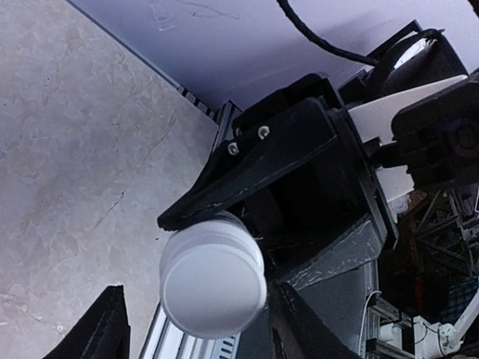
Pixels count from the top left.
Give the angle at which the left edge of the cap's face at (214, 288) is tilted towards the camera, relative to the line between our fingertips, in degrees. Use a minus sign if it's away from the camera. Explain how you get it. Normal (right, down, forward): x=0.14, y=0.03, z=-0.99
Line between the fingertips: x=0.99, y=-0.03, z=0.13
Result: 1
